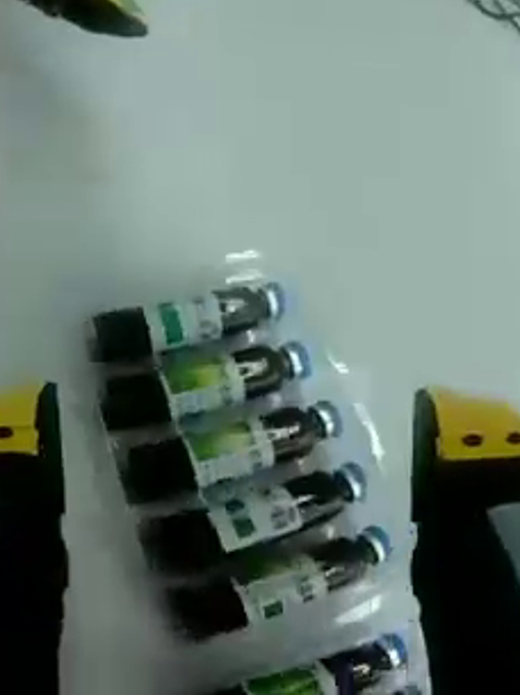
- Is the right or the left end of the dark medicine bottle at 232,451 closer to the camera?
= the left end
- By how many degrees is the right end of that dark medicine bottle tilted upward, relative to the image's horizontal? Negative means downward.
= 16
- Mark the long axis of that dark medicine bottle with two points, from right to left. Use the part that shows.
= 339,415 and 122,478
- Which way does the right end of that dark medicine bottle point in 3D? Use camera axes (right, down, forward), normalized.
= [0.92, -0.25, 0.31]
